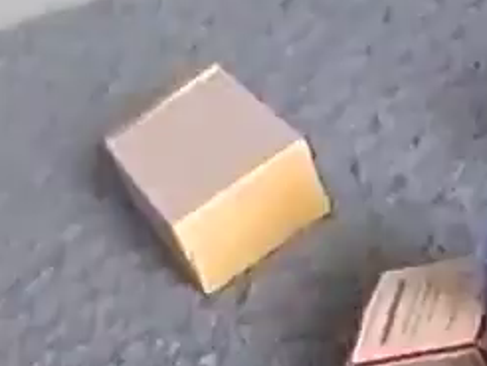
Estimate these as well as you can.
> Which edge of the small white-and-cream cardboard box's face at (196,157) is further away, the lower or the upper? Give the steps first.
Normal (right, down, forward): x=-0.42, y=-0.75, z=-0.51
Result: upper
